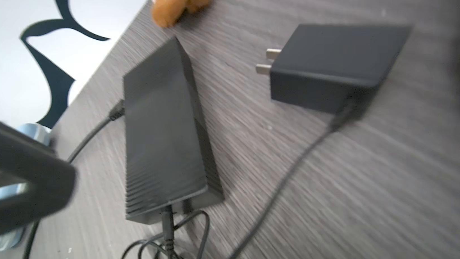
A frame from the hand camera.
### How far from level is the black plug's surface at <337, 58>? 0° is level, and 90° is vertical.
3 degrees

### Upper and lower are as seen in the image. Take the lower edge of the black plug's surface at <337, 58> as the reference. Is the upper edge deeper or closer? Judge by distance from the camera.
deeper

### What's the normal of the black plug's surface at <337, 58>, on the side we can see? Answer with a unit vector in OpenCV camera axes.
(-0.31, -0.42, -0.85)

